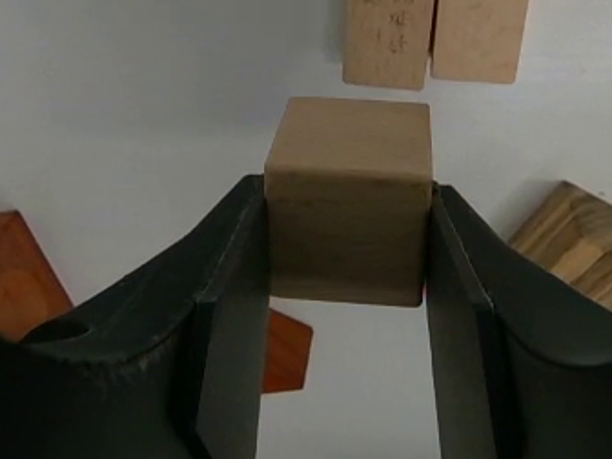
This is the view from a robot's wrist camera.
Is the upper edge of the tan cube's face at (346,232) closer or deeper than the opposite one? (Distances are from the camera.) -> closer
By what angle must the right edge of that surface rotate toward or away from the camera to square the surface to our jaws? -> turn it 6° away from the camera
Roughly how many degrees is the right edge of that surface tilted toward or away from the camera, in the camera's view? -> 7° toward
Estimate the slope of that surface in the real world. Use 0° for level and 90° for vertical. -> 8°
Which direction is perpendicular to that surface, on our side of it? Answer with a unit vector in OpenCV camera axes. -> x=-0.15, y=0.54, z=-0.83
